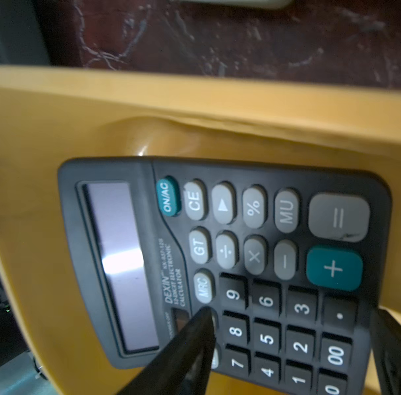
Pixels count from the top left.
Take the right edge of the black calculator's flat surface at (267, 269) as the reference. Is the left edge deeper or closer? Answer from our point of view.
Deeper.
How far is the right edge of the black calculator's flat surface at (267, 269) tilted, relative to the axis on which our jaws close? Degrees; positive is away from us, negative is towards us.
-13
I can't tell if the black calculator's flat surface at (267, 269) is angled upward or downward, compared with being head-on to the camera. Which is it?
Downward.
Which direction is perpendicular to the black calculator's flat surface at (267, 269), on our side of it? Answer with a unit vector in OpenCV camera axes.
x=-0.57, y=0.24, z=-0.78
